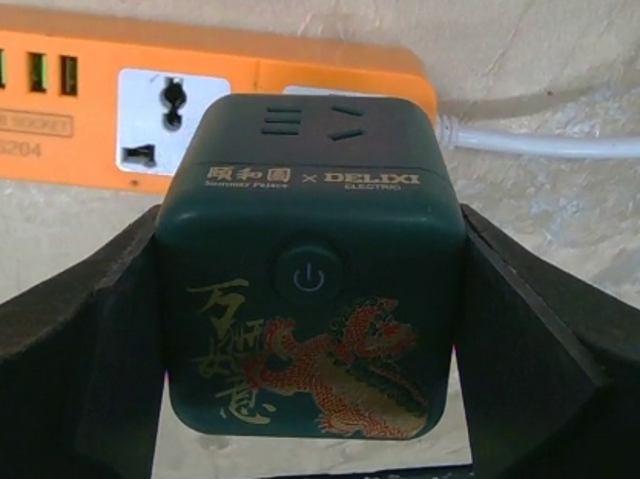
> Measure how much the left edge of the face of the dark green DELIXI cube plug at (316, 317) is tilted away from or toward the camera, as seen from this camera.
0°.
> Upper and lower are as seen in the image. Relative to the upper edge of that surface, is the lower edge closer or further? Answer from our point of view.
Further.
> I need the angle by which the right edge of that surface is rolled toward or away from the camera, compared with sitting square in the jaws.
0°.
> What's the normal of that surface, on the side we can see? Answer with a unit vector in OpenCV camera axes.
x=0.00, y=0.46, z=-0.89
